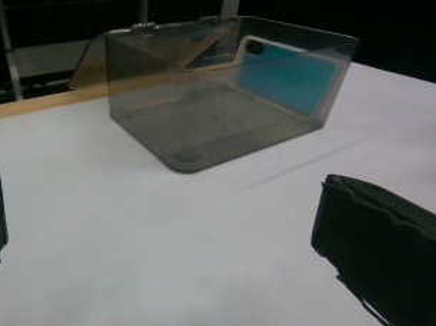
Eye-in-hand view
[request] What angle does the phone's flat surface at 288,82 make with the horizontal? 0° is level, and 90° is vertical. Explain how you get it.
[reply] Normal (right, down, forward): (0.67, 0.48, -0.57)
Up: (0.15, -0.83, -0.54)
Result: 89°
